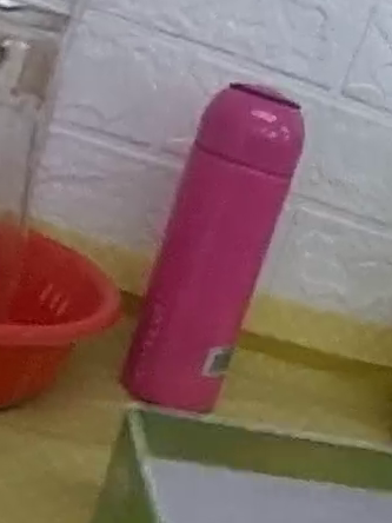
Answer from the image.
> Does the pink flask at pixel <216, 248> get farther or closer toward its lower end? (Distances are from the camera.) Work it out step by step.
Ends: lower <165, 409>; upper <269, 89>
Axis, upper to lower (right, down, forward): x=-0.29, y=0.93, z=0.23
Result: Farther.
